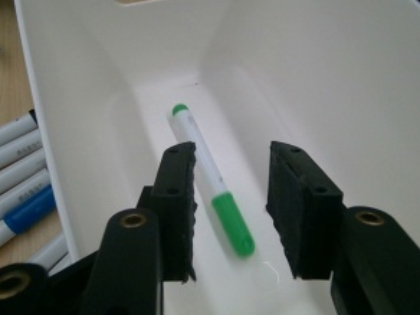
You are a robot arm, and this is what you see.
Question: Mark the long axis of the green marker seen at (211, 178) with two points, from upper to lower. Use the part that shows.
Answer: (177, 105) and (248, 256)

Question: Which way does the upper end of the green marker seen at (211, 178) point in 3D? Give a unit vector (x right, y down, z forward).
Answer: [-0.39, -0.81, 0.43]

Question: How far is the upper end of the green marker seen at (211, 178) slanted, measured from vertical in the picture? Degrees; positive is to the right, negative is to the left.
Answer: -25

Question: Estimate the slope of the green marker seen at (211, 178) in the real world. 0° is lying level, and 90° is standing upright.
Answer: 4°.

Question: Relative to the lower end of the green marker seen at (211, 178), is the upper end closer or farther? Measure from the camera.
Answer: Farther.

